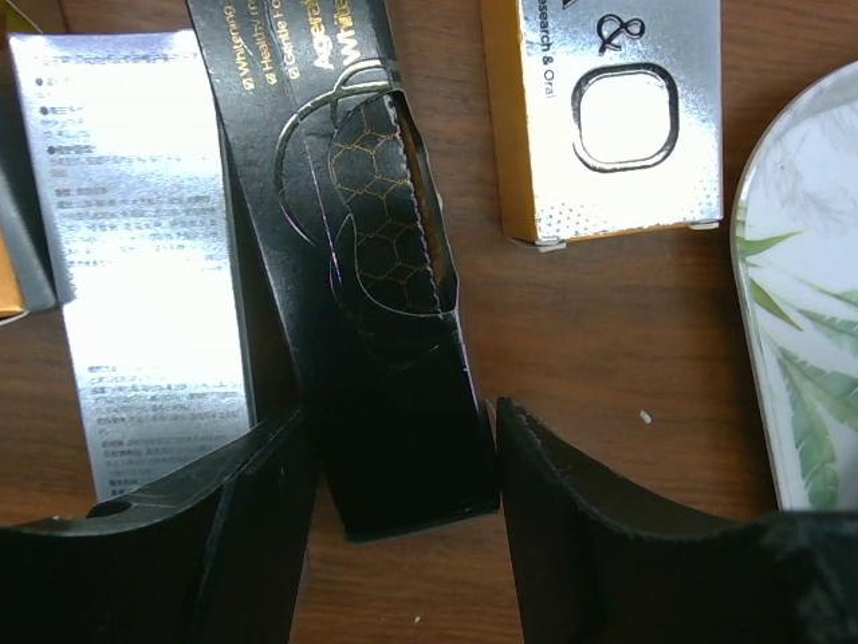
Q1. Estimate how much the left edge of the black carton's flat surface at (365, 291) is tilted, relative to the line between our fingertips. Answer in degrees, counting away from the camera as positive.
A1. 2

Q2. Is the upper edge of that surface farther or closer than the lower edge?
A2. Closer

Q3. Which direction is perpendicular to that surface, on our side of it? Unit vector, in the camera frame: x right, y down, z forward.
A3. [-0.04, 0.20, -0.98]

